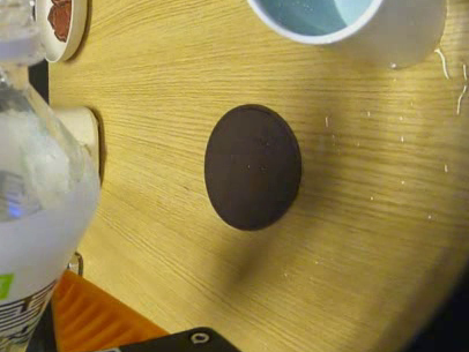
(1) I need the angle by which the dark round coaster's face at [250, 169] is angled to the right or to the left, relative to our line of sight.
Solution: left by 39 deg
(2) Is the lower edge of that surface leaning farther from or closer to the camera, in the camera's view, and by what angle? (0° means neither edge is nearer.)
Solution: farther by 5 deg
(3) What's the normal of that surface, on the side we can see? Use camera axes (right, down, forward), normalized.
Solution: [-0.66, 0.08, -0.74]
